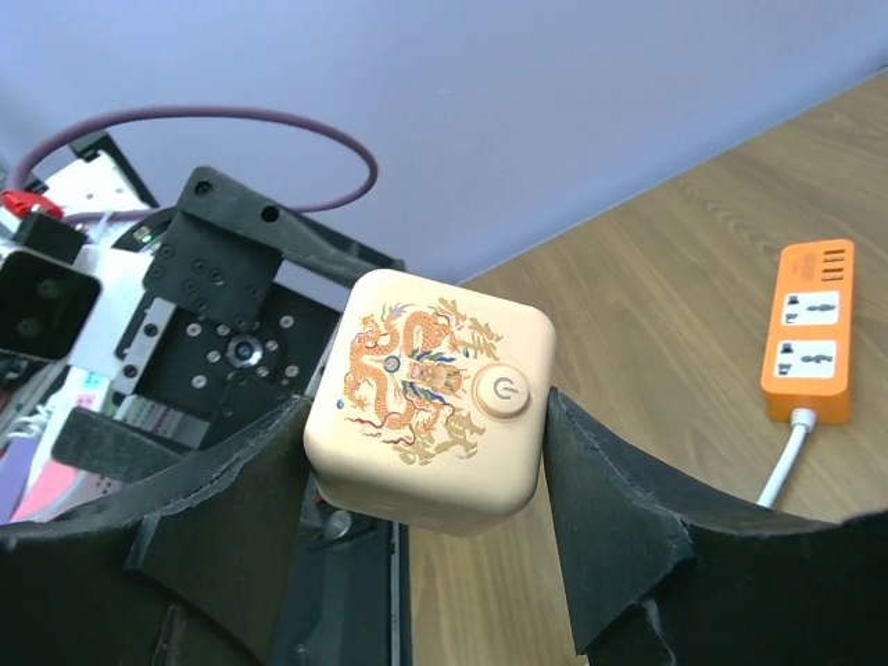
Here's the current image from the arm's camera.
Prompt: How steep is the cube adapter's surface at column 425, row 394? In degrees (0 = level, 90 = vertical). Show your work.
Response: Normal (right, down, forward): x=0.11, y=-0.44, z=-0.89
Up: x=-0.48, y=-0.70, z=-0.53
Result: 43°

